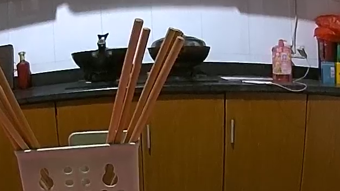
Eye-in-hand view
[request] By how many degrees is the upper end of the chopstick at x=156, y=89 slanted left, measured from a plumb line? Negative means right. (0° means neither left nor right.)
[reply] -25
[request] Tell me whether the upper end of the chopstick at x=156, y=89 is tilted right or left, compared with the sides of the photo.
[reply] right
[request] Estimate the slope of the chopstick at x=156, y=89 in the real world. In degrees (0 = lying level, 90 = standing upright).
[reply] 60 degrees
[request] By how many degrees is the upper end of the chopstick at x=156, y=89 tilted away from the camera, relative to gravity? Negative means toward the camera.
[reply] -20
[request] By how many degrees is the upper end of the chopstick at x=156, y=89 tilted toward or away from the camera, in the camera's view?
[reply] 22 degrees toward the camera
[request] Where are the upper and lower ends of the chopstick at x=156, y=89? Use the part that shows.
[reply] x=181, y=35 and x=131, y=143
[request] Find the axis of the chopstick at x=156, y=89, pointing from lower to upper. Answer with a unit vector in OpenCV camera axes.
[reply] [0.40, -0.84, -0.36]
